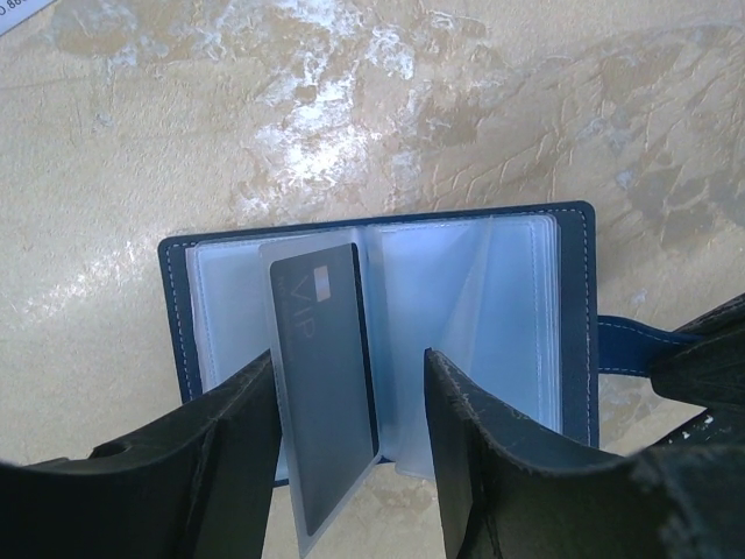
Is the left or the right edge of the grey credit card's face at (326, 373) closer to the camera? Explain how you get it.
Normal (right, down, forward): x=0.87, y=-0.04, z=-0.49
Result: left
